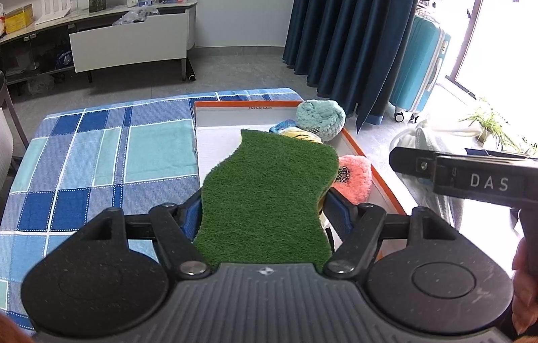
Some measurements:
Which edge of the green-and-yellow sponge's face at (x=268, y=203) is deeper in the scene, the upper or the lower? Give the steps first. Normal (right, down, forward): [0.04, -0.67, -0.74]
Result: the upper edge
